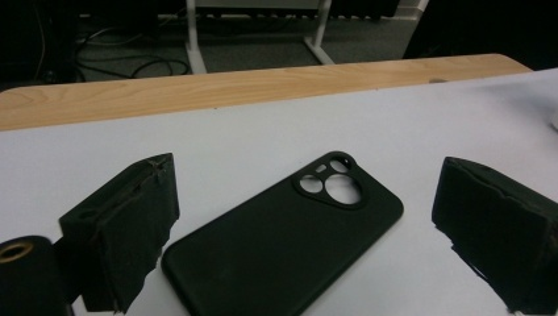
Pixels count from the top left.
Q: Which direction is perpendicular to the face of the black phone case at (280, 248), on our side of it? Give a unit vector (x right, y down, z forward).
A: x=0.15, y=-0.67, z=-0.72
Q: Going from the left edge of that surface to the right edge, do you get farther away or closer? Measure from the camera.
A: Farther away.
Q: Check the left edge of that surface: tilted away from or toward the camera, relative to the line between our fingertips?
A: Toward.
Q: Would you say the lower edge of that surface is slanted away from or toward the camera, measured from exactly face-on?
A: Toward.
